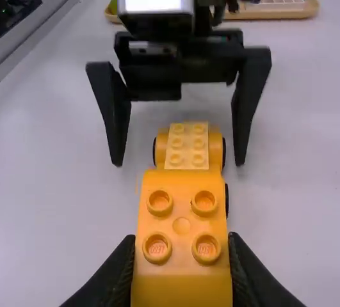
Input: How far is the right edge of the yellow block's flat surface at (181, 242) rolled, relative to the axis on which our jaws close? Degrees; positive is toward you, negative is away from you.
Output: 1
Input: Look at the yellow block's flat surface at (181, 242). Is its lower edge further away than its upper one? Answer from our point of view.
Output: no
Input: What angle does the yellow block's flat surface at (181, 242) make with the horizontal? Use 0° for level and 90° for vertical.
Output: 8 degrees
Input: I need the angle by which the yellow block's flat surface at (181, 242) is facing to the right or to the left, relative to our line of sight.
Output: 1 degree to the left
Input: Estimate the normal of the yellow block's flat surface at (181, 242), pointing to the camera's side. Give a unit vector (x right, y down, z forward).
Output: x=-0.06, y=-0.54, z=-0.84
